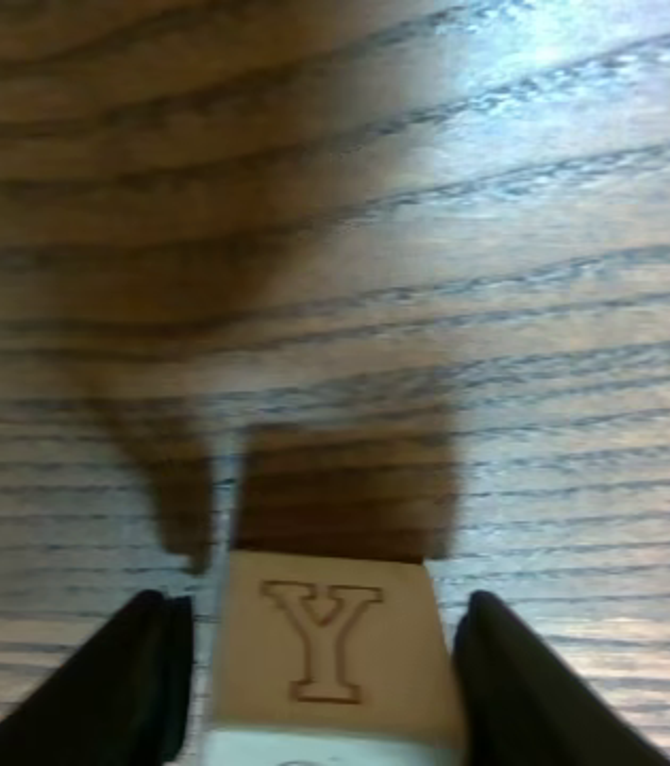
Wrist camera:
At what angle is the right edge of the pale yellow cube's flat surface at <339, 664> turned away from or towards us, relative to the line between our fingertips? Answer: 8° away
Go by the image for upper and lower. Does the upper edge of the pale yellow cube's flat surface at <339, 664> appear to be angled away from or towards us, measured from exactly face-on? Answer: away
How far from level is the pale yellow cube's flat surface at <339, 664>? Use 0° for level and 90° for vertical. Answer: 86°
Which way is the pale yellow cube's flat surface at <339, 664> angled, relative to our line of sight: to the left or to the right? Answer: right
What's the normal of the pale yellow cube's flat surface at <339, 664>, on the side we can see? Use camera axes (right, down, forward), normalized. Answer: x=0.17, y=-0.91, z=-0.38
